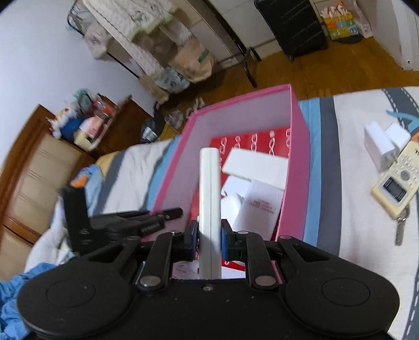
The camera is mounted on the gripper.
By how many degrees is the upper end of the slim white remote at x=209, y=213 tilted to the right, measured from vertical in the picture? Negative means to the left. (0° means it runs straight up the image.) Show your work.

Ends: upper x=209, y=147; lower x=209, y=279
Result: 0

